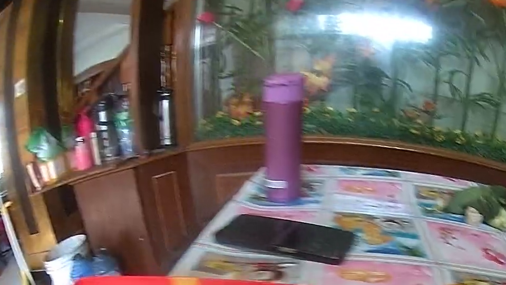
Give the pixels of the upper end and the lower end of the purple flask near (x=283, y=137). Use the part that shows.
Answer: (x=284, y=73) and (x=283, y=202)
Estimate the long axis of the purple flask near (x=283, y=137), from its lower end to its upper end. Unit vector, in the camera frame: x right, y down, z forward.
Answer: (-0.06, -0.99, -0.14)
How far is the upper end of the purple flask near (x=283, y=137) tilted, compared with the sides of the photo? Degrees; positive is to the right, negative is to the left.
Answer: 1
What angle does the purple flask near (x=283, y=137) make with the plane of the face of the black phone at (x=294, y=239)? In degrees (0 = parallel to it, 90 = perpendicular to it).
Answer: 87°.
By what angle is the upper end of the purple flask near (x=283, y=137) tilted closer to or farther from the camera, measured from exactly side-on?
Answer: Closer to the camera by 8°.
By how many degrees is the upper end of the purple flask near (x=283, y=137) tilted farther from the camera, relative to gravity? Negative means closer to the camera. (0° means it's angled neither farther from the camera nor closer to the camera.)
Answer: 1
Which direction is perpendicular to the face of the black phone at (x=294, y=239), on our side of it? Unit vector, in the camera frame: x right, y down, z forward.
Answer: (-0.03, -0.98, -0.19)
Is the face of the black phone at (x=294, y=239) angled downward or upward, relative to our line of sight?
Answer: Upward.
